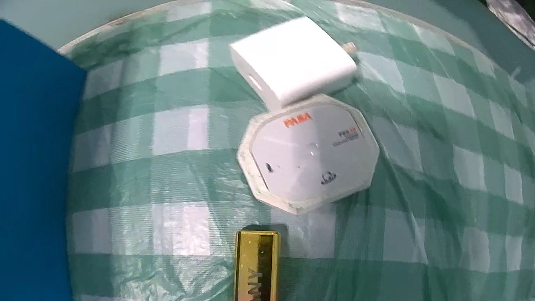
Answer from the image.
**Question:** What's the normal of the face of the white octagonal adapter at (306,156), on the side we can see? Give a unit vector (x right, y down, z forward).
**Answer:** (-0.02, -0.28, -0.96)

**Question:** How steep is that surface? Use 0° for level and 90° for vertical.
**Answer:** 0°

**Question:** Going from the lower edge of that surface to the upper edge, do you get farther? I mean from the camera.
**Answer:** yep

